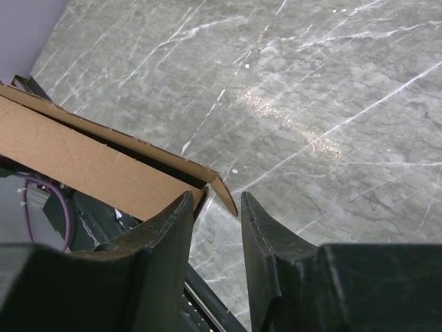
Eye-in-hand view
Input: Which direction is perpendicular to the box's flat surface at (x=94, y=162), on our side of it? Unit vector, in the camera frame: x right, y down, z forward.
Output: (-0.02, 0.03, -1.00)
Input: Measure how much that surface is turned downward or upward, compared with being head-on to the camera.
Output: down by 1 deg
